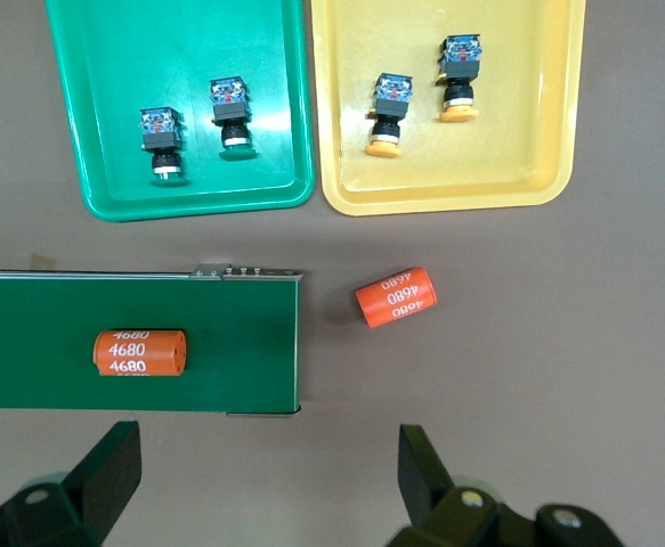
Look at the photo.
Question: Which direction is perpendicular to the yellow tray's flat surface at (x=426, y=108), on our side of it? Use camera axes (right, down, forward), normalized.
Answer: [0.05, 0.24, -0.97]

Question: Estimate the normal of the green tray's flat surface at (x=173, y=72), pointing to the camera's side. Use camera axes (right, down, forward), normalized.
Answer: [0.05, 0.22, -0.97]

